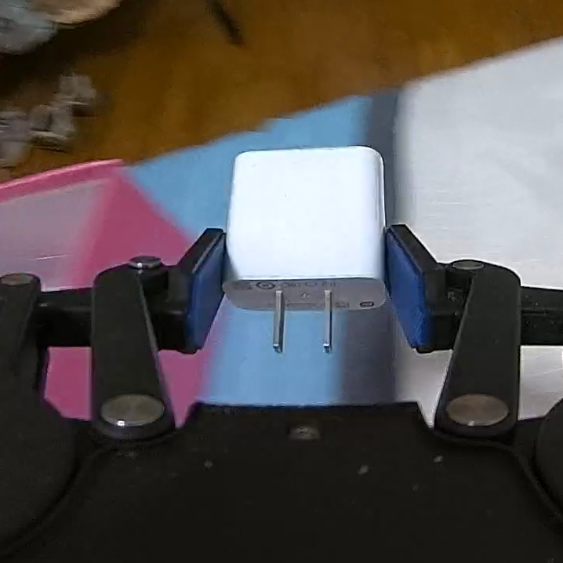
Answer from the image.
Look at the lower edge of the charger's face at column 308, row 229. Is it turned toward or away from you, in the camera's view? Toward.
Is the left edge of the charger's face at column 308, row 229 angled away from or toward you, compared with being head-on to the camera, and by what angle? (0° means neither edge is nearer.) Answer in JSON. {"direction": "away", "degrees": 7}
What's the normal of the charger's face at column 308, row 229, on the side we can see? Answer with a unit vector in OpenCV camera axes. (-0.15, -0.34, -0.93)
